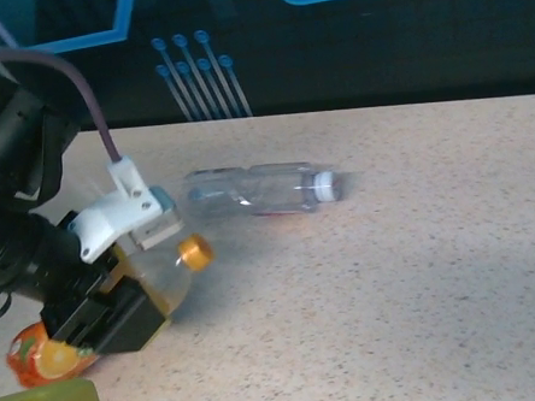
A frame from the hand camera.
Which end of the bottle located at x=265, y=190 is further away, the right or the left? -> The left end
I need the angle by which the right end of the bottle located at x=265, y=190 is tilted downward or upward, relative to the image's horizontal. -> Upward by 2 degrees
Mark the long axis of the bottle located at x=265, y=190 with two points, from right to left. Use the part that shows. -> x=341, y=188 and x=185, y=193
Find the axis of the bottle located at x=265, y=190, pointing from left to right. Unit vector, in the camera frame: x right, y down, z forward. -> x=0.90, y=-0.02, z=-0.43
